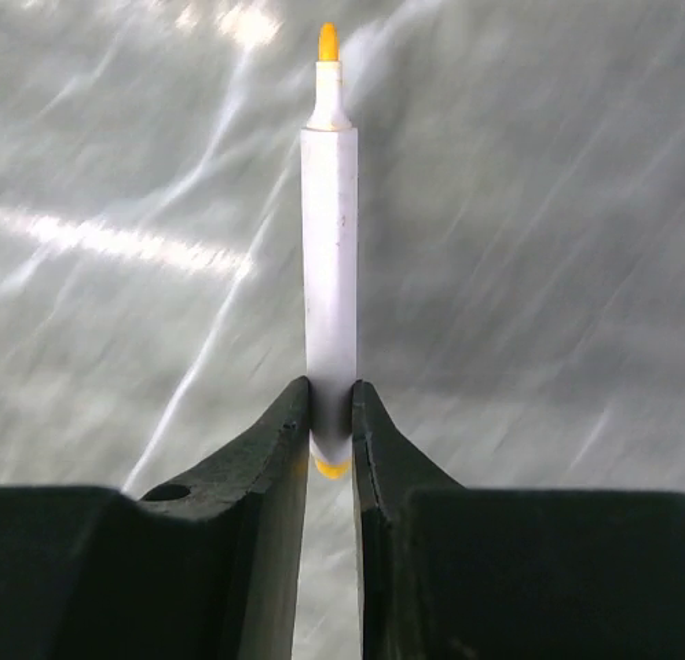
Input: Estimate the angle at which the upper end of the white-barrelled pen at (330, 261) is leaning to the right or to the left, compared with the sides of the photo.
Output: 1 degree left
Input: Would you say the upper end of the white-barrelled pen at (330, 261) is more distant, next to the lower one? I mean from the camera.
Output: No
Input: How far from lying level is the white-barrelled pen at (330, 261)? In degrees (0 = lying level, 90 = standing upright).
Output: 2 degrees
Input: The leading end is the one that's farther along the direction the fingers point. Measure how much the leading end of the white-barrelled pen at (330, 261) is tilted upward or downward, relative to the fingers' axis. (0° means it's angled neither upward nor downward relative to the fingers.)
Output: 63 degrees up
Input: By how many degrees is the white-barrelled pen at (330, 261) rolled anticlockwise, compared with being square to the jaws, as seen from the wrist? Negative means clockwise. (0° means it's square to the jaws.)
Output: 0
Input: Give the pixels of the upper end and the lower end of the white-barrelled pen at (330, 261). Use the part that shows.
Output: (327, 24) and (332, 477)
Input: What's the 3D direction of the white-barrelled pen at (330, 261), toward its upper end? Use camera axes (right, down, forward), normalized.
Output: (0.00, -0.92, -0.40)
